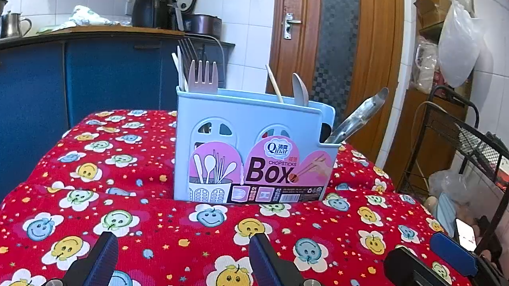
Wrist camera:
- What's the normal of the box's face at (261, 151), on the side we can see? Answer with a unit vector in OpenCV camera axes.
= x=0.31, y=0.34, z=-0.89
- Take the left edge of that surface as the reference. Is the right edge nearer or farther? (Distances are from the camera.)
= Farther
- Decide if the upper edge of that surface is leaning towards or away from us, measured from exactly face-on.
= Towards
